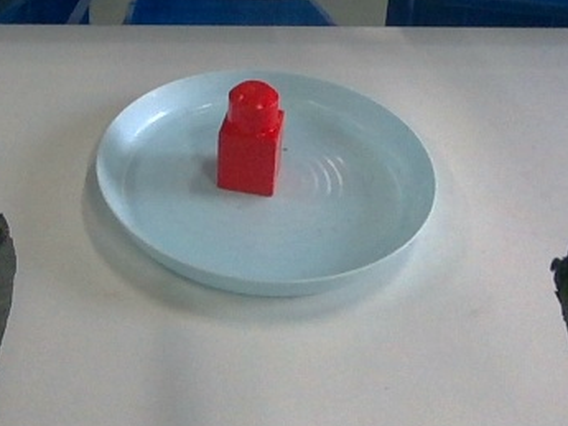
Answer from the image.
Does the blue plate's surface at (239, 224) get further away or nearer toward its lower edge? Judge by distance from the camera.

nearer

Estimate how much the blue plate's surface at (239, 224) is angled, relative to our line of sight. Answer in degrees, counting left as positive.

-4

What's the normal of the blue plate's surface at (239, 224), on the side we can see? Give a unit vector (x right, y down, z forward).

(0.09, -0.72, -0.69)

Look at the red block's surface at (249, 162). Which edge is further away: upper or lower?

lower

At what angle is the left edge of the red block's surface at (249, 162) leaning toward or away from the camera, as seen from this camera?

6° away

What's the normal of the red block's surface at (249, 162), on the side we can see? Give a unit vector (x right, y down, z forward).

(-0.04, 0.60, -0.80)

